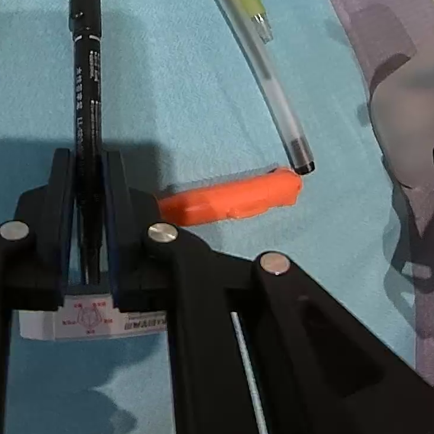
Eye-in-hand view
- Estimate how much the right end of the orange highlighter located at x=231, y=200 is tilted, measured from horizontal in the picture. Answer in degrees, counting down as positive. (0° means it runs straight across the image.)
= -12
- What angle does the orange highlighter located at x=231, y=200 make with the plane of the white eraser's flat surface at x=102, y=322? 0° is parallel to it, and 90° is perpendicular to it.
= 5 degrees
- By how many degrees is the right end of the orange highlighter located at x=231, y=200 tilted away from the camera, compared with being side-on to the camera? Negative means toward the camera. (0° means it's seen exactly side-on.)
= 22
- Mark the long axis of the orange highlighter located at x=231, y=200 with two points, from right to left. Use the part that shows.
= x=302, y=182 and x=158, y=214
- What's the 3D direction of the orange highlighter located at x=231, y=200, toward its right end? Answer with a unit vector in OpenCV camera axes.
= [0.93, -0.17, 0.32]
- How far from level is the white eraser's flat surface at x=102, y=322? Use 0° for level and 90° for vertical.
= 4 degrees
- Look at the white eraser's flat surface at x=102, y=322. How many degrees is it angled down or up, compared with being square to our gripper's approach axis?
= 43 degrees up
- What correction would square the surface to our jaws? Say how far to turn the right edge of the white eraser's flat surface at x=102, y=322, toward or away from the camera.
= turn it 4 degrees toward the camera
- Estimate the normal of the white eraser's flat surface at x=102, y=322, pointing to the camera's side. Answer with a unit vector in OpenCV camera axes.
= [0.40, -0.10, -0.91]
